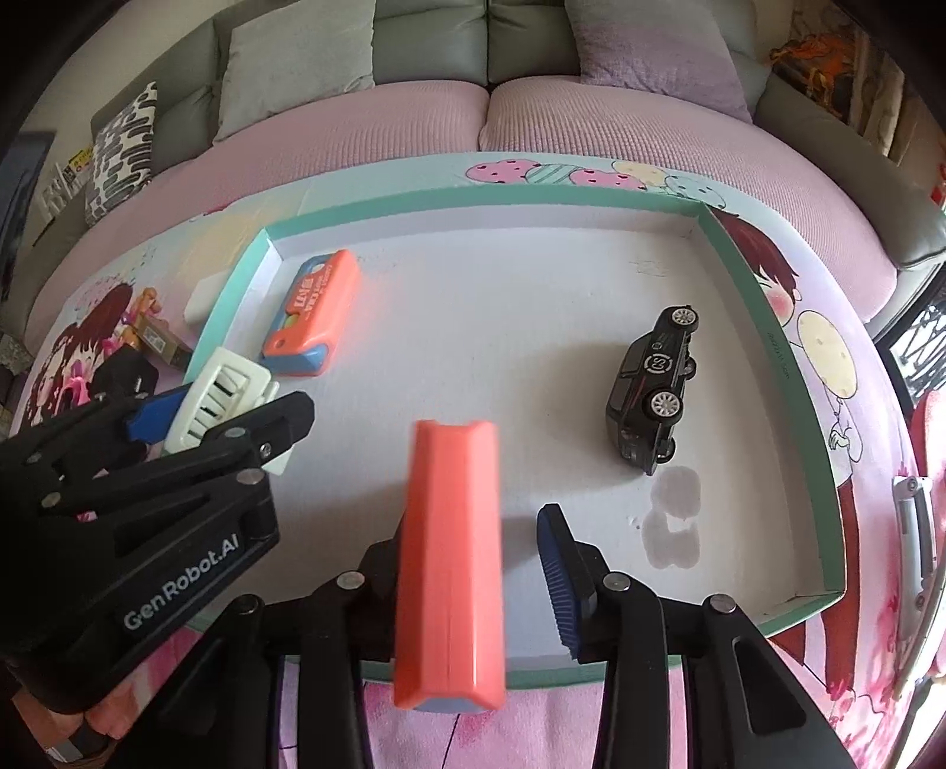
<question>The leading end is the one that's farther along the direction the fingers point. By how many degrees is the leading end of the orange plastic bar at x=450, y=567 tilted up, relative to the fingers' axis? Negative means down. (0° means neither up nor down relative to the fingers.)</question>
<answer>39</answer>
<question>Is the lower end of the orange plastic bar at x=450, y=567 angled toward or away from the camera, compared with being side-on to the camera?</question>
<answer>Toward the camera</answer>
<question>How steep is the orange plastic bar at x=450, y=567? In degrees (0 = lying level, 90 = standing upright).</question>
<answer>11°</answer>
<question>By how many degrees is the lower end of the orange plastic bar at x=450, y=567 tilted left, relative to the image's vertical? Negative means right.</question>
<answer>1</answer>
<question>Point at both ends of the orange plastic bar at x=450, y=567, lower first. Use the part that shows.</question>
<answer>x=448, y=711 and x=454, y=421</answer>
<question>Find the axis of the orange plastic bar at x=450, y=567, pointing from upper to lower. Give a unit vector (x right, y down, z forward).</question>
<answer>[0.00, 0.75, -0.67]</answer>
